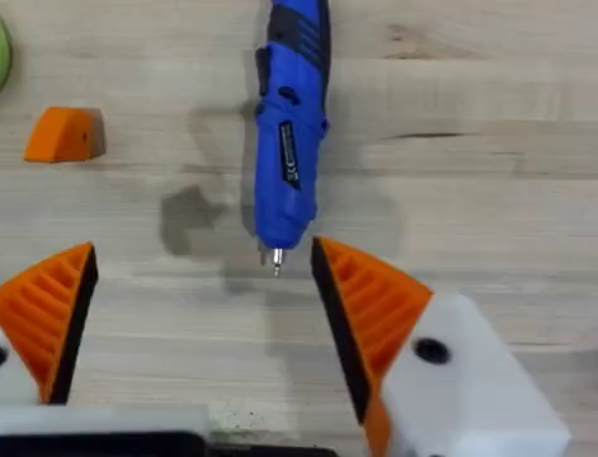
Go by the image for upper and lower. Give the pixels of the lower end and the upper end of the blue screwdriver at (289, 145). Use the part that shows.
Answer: (277, 276) and (302, 0)
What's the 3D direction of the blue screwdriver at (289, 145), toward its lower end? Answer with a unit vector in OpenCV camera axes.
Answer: (-0.09, 0.99, 0.12)
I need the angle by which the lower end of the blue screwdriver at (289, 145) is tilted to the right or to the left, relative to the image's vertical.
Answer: to the left by 5°
